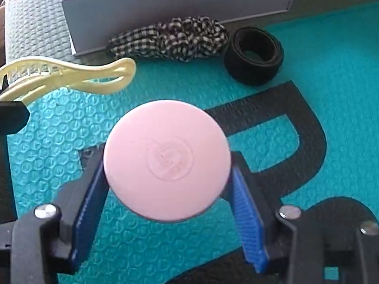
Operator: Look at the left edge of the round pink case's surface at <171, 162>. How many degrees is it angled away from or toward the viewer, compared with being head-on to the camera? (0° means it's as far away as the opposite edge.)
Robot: 0 degrees
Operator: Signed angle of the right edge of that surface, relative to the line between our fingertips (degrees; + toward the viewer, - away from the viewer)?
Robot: 1
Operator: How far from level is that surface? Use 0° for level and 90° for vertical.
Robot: 8 degrees
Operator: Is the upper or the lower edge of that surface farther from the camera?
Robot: the upper edge
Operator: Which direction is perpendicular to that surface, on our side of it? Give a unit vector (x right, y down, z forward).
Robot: x=0.06, y=-0.29, z=-0.96
